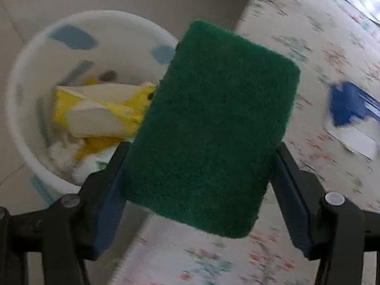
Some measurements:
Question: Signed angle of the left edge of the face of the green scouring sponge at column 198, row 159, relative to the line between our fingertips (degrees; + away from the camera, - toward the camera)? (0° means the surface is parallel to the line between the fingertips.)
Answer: -6

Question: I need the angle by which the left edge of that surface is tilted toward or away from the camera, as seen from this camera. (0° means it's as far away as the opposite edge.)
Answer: Toward by 6 degrees.

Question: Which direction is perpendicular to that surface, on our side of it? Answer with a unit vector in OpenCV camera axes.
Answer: (0.07, -0.04, -1.00)

